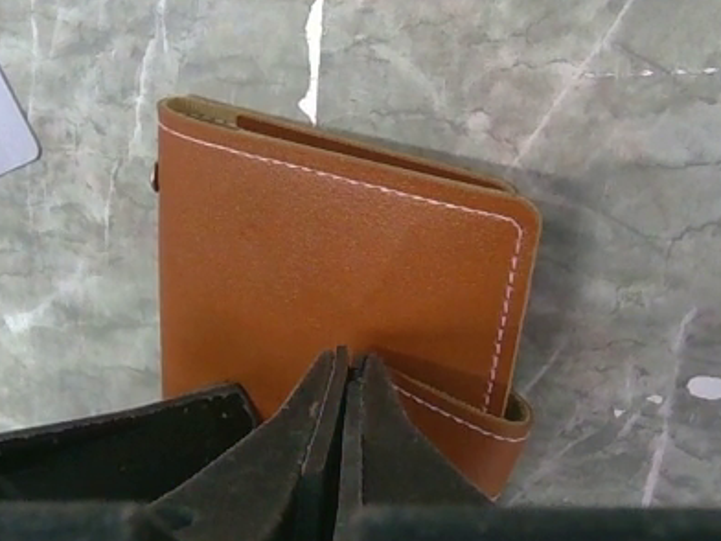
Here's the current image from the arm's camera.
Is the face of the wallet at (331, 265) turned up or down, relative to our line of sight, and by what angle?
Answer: down by 25°
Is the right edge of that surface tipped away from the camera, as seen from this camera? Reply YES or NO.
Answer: NO
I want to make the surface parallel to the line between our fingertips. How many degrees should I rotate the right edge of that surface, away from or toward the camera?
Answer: turn it away from the camera by 24°
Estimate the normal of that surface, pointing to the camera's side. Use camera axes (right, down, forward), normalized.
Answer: (-0.43, 0.38, -0.82)
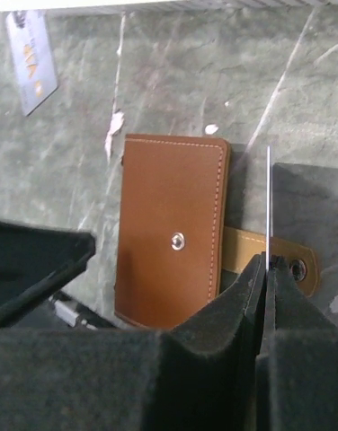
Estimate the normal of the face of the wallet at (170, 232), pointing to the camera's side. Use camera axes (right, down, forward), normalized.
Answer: (-0.75, 0.05, -0.66)
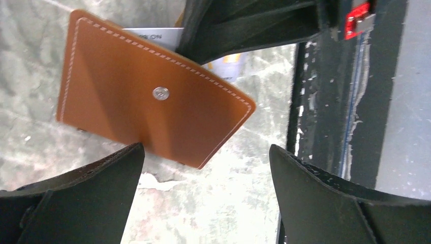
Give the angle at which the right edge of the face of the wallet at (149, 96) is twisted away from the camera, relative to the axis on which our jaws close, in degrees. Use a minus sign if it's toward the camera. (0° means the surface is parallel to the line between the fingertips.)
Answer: 0
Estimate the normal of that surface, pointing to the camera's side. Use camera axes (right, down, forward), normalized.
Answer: (0.00, 0.64, -0.76)
